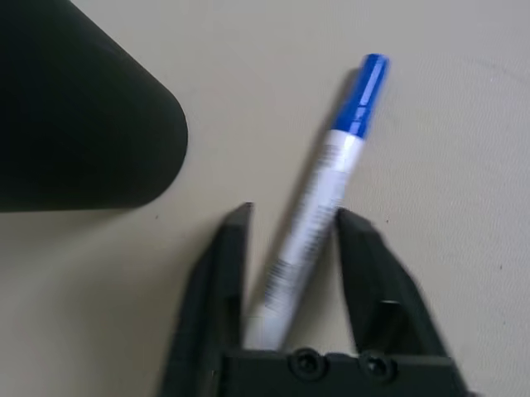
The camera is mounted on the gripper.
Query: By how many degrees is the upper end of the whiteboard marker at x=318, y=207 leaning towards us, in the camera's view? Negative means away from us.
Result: 3
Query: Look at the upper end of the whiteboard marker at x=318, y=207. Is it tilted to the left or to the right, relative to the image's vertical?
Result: Right.
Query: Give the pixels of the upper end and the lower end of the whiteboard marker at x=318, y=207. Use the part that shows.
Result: x=381, y=55 and x=257, y=353
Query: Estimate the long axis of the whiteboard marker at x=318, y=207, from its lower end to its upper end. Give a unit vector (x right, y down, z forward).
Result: (0.37, -0.92, -0.08)
